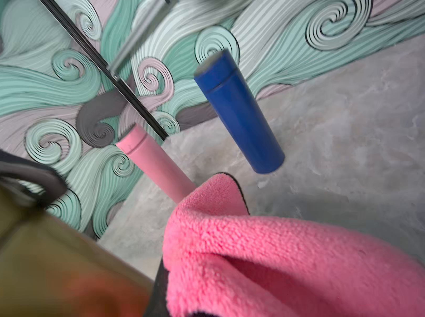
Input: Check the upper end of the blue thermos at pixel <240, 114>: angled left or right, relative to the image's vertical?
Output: Left.
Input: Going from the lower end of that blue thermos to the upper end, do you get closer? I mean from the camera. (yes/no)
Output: Yes.
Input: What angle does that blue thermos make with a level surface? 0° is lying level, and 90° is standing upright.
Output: 89 deg.
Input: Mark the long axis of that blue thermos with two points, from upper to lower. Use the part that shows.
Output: <207, 58> and <273, 171>
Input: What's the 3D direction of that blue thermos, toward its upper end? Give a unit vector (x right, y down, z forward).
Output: x=-0.53, y=-0.67, z=-0.53
